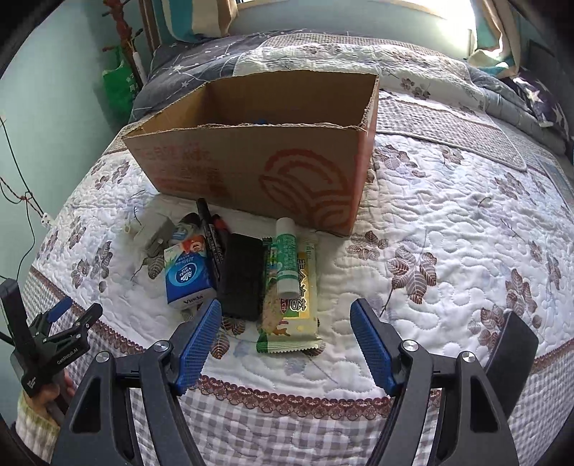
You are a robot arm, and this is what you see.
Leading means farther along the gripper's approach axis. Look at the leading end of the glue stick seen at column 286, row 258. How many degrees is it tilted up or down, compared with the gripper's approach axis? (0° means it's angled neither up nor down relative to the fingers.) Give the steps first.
Ends: upper column 284, row 217; lower column 288, row 298
Axis, lower to upper (right, down, forward): [-0.05, -0.82, 0.57]
Fingers: [-0.02, -0.20, 0.98]
Result: up by 43 degrees
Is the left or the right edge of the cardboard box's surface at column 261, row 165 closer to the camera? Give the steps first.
Normal (right, down, forward): [-0.38, 0.78, -0.49]
Result: the right edge
